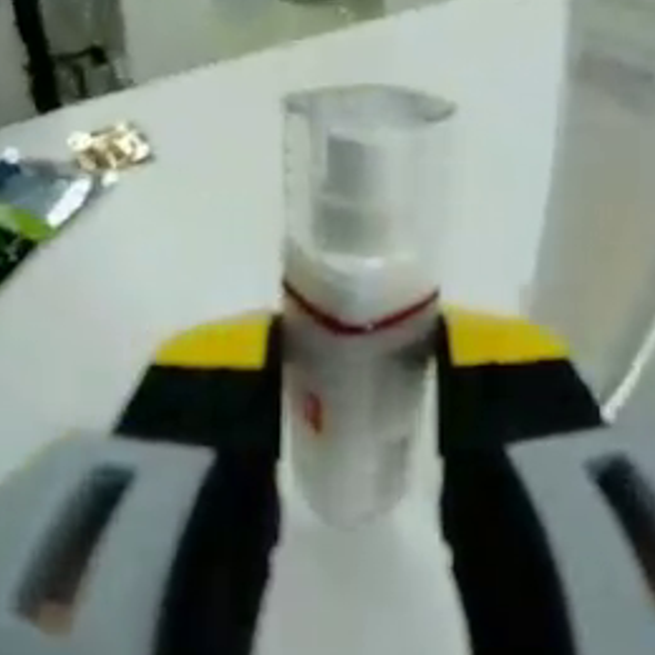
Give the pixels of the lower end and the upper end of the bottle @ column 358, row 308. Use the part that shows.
column 344, row 525 and column 371, row 86
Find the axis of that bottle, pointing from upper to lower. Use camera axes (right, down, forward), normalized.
x=-0.03, y=0.81, z=0.58
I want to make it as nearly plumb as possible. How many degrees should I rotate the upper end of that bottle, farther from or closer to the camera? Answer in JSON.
{"turn": "closer", "degrees": 13}
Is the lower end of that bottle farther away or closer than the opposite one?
Farther away.
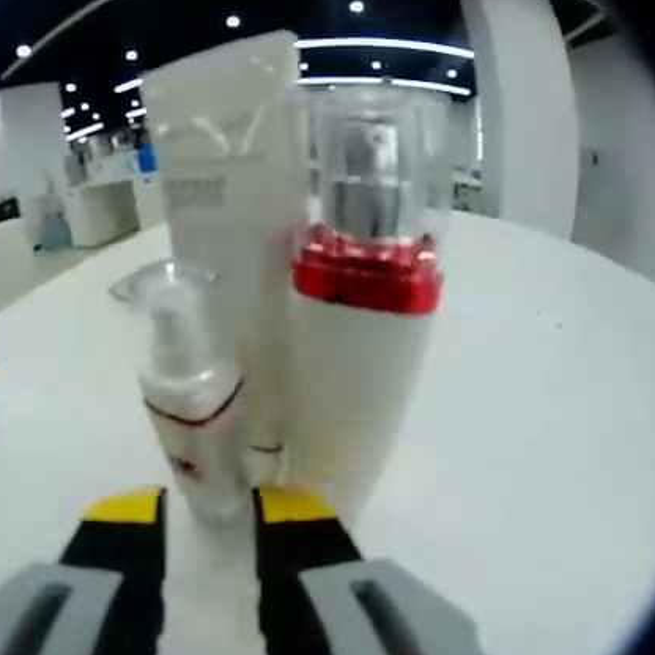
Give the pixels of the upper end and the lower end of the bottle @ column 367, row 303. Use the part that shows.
column 376, row 86 and column 312, row 516
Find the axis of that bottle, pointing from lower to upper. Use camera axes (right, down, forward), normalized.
x=0.12, y=-0.90, z=-0.41
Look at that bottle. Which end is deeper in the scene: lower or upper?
Lower.
